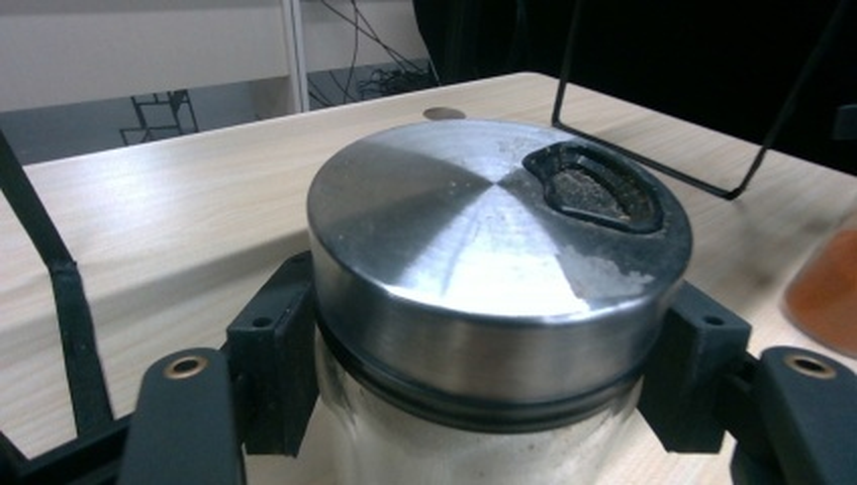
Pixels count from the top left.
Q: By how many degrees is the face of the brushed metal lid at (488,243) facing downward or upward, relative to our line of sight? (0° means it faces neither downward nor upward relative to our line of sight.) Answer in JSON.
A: {"direction": "up", "degrees": 50}
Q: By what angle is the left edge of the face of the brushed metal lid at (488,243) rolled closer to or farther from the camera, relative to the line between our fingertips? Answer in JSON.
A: {"direction": "closer", "degrees": 2}
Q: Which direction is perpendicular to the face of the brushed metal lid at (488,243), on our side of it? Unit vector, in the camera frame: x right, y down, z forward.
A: [0.04, -0.76, -0.65]
